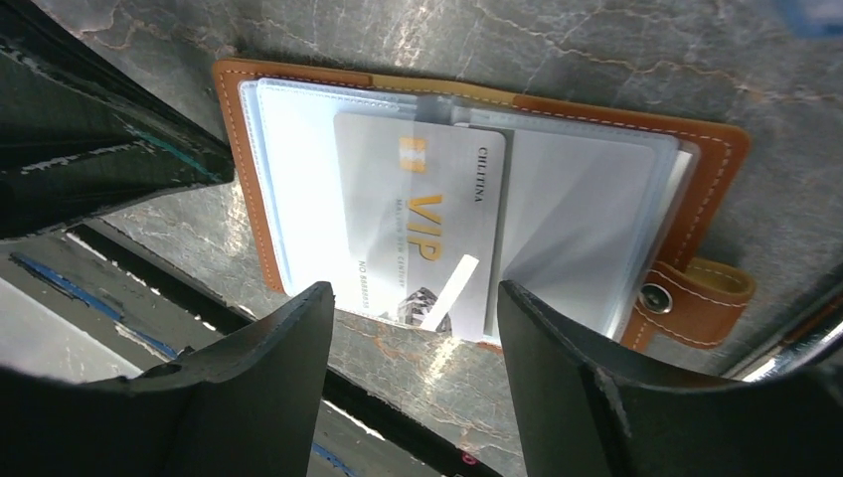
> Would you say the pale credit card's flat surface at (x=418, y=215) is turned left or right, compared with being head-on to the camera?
left
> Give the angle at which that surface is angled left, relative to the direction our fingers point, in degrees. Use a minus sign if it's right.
21
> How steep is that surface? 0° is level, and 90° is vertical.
2 degrees
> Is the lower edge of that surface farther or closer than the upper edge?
farther
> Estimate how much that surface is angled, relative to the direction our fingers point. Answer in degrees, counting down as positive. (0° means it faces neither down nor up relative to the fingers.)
-16
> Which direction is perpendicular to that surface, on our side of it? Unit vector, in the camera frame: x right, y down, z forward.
(-0.35, 0.53, -0.78)
